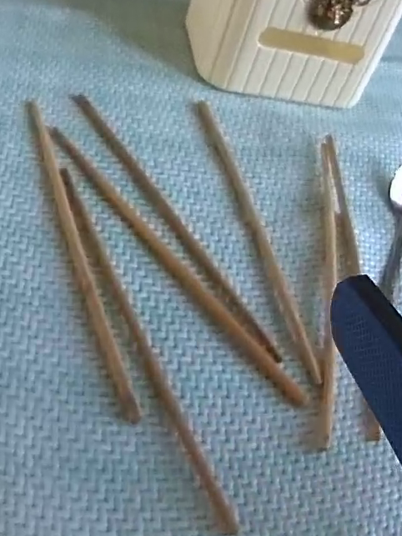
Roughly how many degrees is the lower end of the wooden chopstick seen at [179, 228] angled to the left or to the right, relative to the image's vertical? Right by 37 degrees
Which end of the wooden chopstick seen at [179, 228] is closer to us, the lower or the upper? Lower
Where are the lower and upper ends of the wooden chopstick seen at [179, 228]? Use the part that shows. [280, 361] and [77, 93]
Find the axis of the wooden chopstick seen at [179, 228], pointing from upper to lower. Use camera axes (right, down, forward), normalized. [0.57, 0.76, -0.31]
